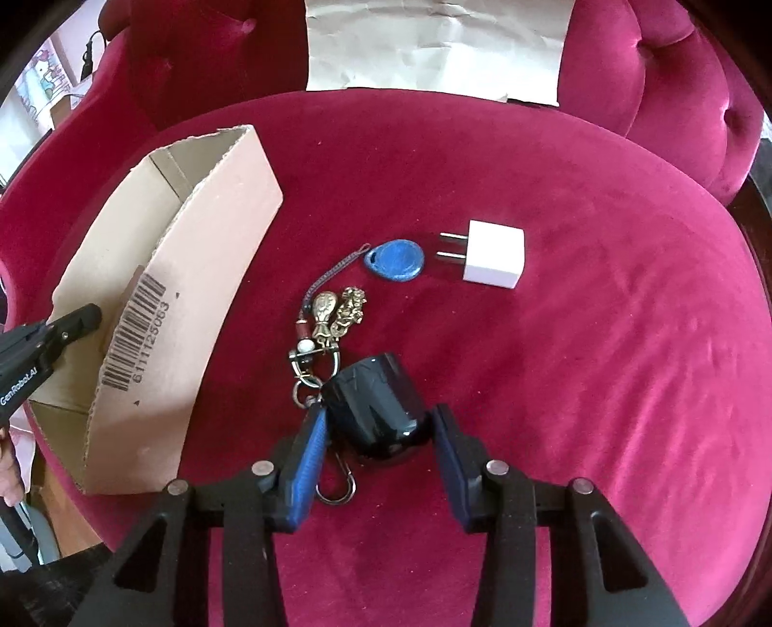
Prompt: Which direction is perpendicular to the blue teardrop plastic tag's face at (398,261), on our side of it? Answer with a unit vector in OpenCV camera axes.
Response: (-0.13, -0.39, -0.91)

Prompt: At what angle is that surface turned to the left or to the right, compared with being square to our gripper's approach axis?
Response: 10° left

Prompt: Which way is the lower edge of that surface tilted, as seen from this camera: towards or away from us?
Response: towards

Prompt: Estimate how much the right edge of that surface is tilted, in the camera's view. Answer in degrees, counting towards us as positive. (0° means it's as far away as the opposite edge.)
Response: 6

